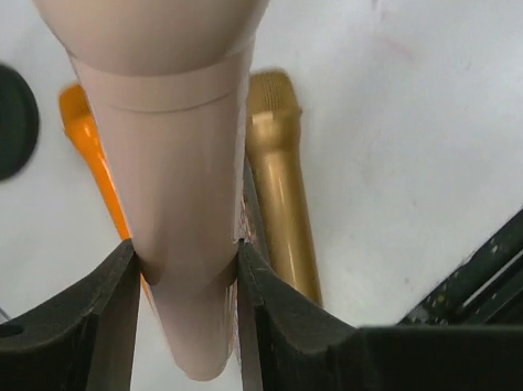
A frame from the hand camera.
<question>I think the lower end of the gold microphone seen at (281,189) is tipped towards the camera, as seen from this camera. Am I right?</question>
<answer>no</answer>
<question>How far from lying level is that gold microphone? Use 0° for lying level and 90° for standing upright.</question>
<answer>7 degrees</answer>
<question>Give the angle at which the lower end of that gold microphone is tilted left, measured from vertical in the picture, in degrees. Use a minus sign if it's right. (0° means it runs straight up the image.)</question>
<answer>-10</answer>
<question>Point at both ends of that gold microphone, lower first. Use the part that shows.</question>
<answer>(301,307) and (261,72)</answer>
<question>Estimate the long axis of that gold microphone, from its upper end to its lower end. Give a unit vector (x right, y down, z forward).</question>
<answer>[0.17, 0.96, 0.22]</answer>
